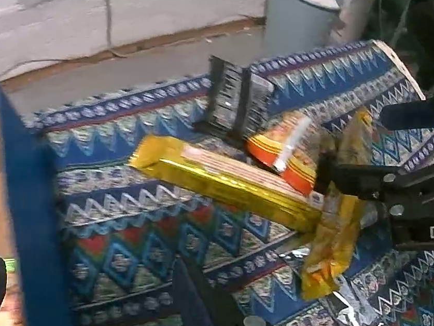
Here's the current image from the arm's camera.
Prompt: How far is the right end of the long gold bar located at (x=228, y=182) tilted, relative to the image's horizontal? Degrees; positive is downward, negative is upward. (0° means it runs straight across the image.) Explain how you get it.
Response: Ends: right (x=320, y=222); left (x=134, y=144)
Result: 23

